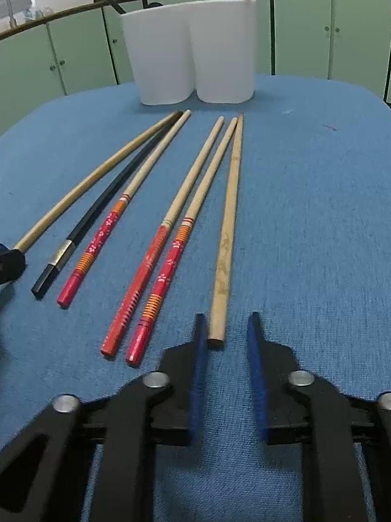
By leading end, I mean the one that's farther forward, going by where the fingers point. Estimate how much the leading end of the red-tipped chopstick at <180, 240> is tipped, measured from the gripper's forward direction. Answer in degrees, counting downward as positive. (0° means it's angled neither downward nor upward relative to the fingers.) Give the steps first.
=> Ends: upper <236, 117>; lower <130, 365>
Axis, lower to upper (right, down, forward): x=0.27, y=-0.75, z=0.60
Fingers: x=0.10, y=-0.30, z=0.95
Result: -33
